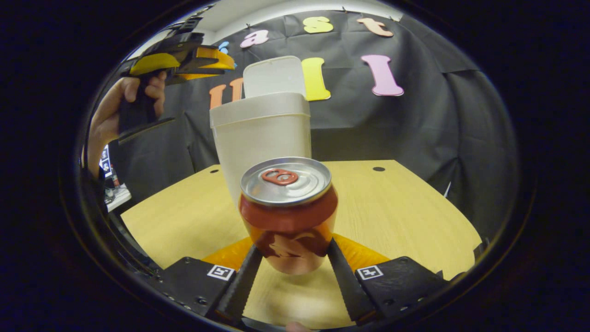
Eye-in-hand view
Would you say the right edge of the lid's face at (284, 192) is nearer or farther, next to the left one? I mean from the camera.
Nearer
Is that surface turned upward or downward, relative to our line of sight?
Upward
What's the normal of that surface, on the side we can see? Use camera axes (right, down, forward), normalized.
[-0.08, -0.82, -0.56]
